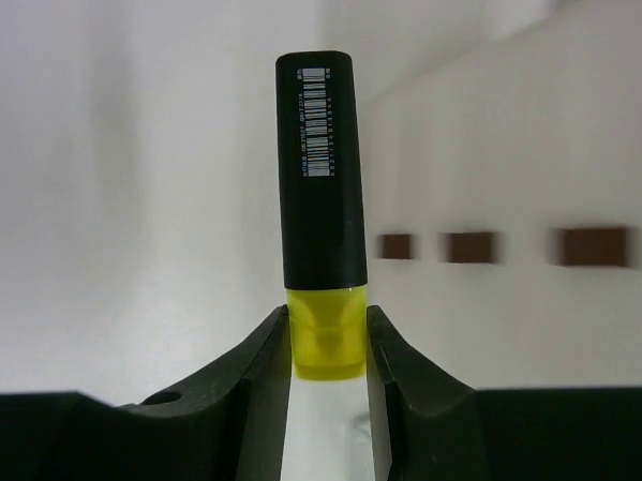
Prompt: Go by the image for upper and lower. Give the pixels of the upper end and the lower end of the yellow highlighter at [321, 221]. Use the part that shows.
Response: [314, 51] and [327, 380]

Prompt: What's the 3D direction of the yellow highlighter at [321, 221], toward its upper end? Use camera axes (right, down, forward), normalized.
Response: (-0.04, -1.00, -0.02)

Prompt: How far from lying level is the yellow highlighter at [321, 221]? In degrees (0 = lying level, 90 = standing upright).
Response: 0 degrees

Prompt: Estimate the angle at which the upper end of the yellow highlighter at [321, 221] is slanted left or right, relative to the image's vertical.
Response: left by 2 degrees

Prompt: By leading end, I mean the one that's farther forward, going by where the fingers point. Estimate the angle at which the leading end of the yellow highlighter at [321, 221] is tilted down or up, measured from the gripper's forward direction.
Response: up by 44 degrees

